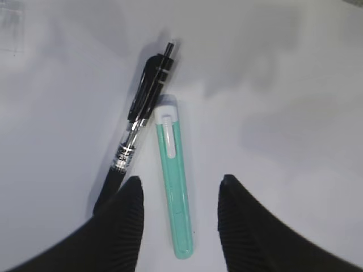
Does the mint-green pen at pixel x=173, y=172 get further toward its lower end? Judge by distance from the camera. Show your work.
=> Ends: lower x=185, y=258; upper x=163, y=95
Axis, upper to lower (right, down, forward): (0.11, 0.92, 0.37)
Result: Yep.
